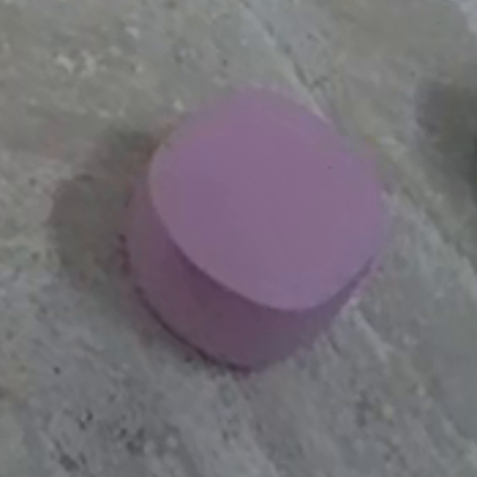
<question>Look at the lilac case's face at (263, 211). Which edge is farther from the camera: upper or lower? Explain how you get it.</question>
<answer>Normal (right, down, forward): (0.37, -0.57, -0.74)
Result: the upper edge</answer>
